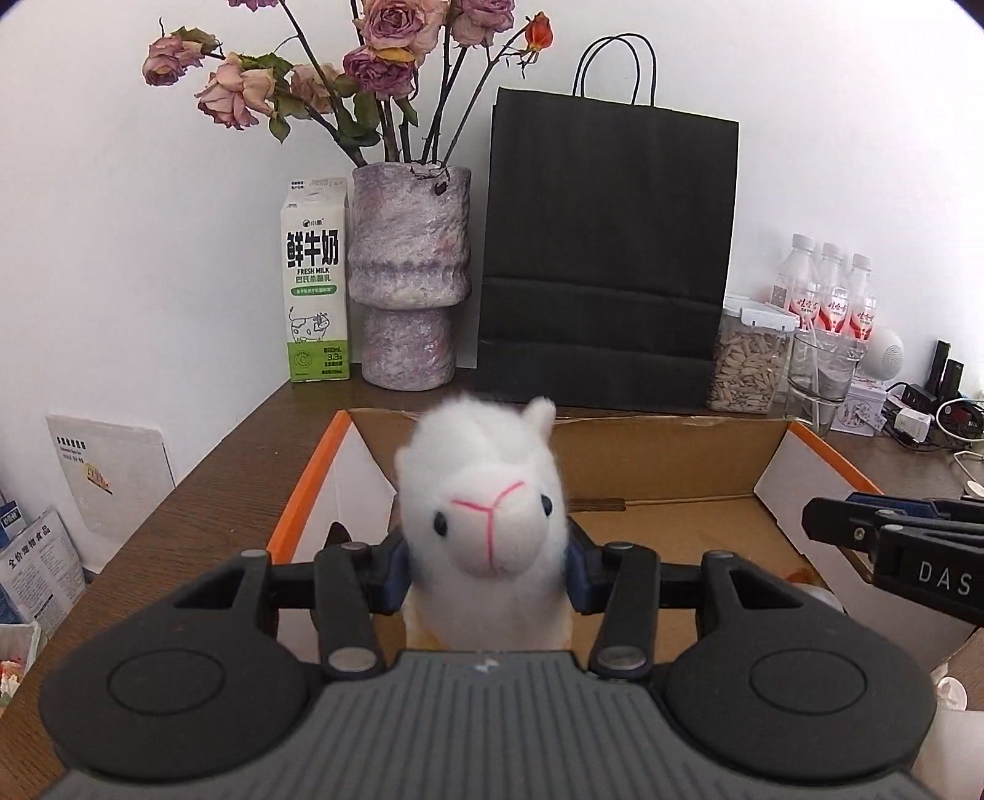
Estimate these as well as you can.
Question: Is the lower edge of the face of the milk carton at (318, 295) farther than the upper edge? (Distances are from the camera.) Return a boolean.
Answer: true

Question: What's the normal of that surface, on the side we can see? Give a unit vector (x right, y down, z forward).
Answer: x=0.20, y=0.37, z=-0.91

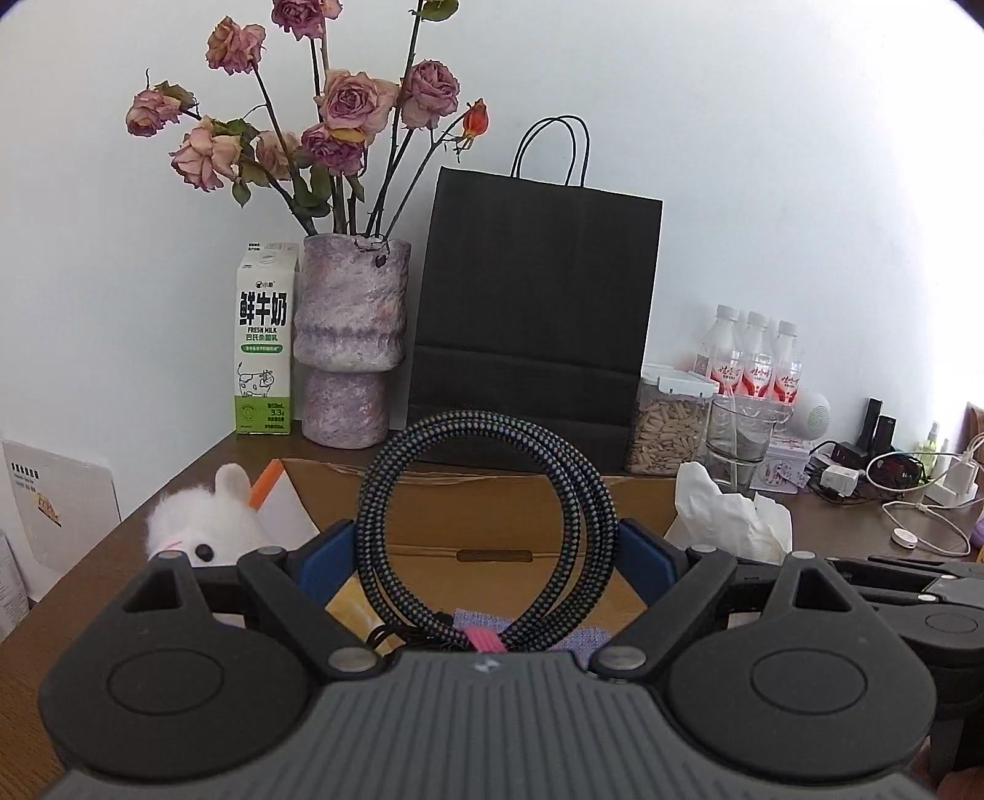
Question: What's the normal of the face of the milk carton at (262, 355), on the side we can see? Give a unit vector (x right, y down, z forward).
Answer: x=0.30, y=0.25, z=-0.92

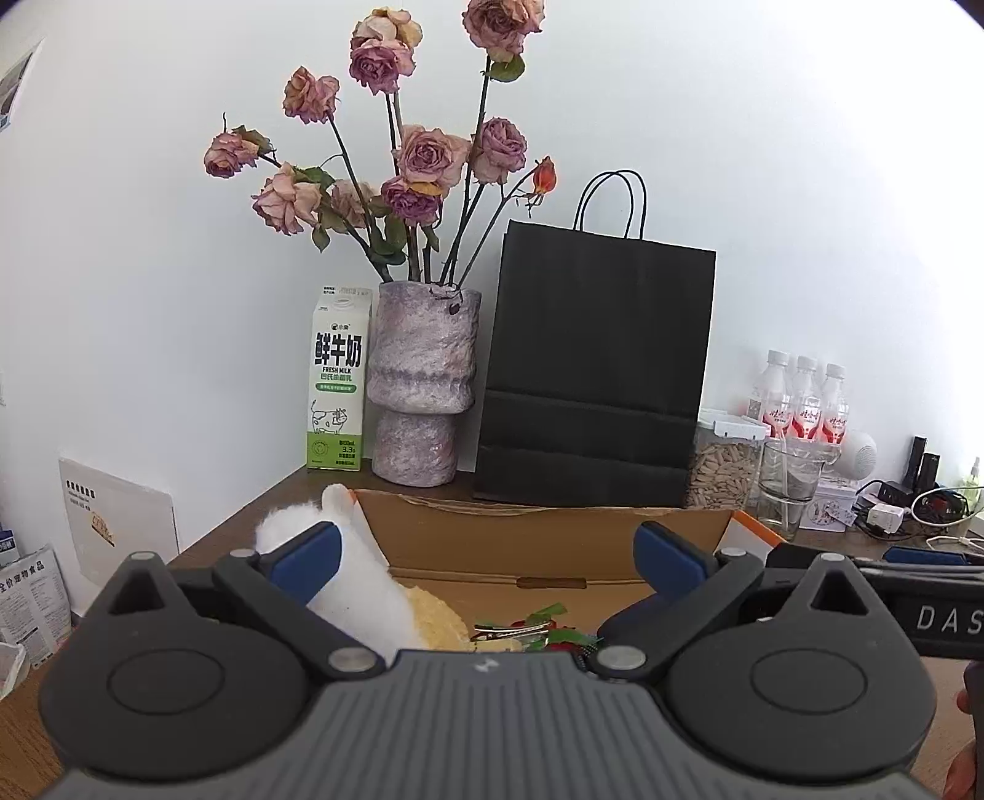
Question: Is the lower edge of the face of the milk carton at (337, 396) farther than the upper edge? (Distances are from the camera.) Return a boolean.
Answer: true

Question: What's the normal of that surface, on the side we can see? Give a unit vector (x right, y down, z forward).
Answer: x=0.18, y=0.15, z=-0.97

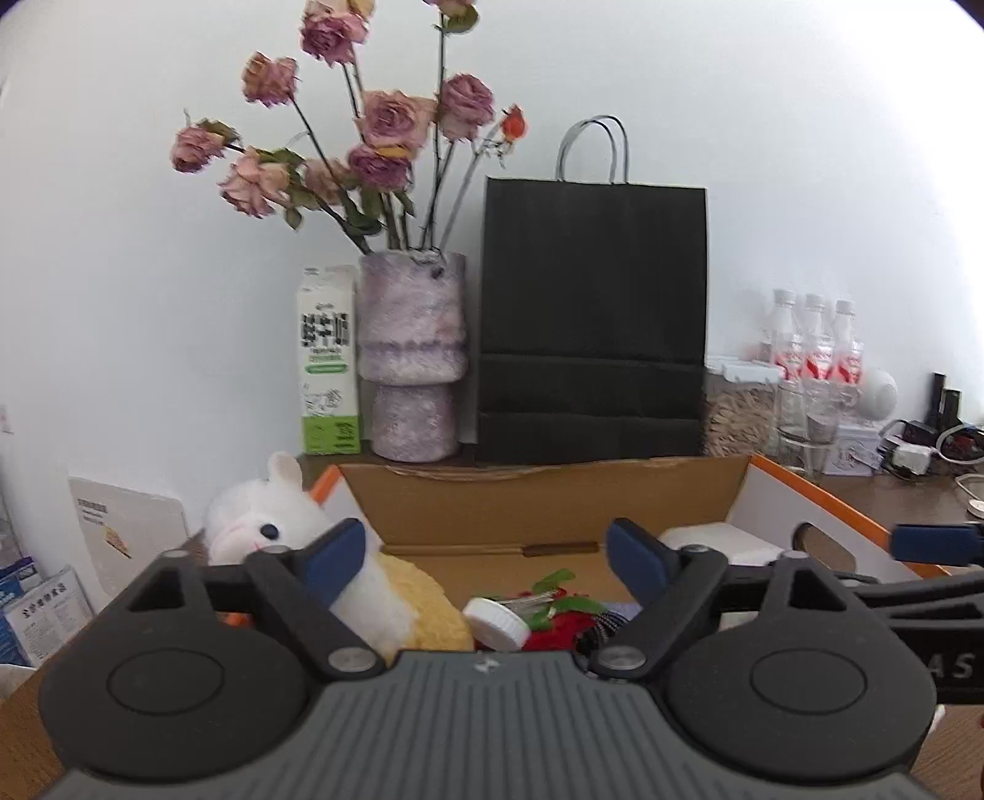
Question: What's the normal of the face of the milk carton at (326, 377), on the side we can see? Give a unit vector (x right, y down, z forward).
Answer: x=0.16, y=0.18, z=-0.97

